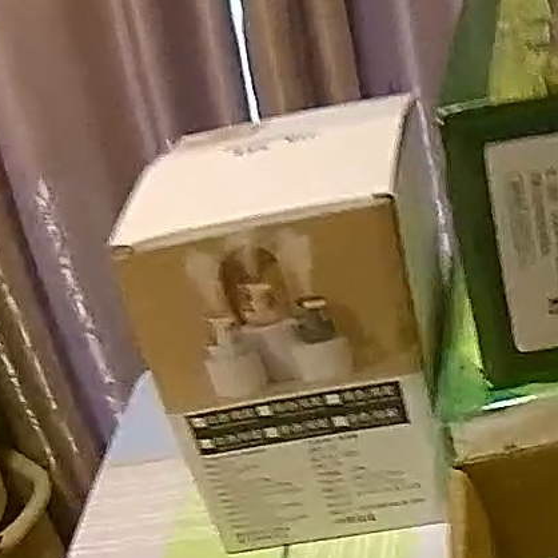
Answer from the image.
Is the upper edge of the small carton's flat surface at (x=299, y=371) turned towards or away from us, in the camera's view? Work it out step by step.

Normal (right, down, forward): (-0.17, 0.48, -0.86)
Result: Towards.

